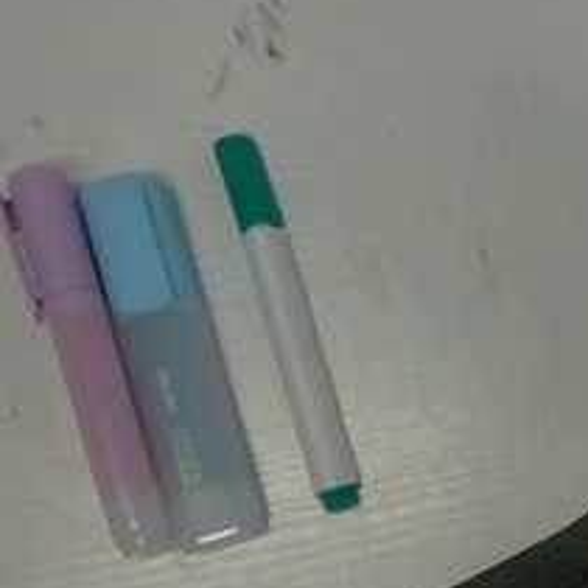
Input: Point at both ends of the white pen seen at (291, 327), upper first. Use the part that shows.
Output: (236, 134) and (344, 511)
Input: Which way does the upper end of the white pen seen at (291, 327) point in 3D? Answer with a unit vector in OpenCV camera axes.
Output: x=-0.23, y=-0.94, z=0.23
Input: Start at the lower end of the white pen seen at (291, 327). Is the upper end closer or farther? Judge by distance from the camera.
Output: farther
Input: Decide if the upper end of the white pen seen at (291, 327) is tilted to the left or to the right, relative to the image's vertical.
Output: left
